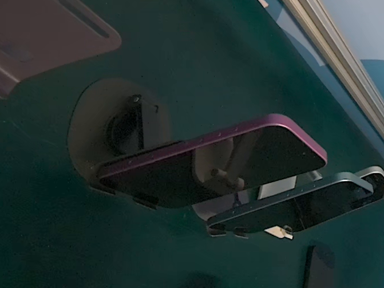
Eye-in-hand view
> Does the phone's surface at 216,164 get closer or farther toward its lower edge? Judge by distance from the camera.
farther
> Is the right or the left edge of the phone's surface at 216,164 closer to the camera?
the right edge
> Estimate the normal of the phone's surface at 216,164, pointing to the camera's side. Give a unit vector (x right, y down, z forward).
[-0.13, 0.88, -0.46]
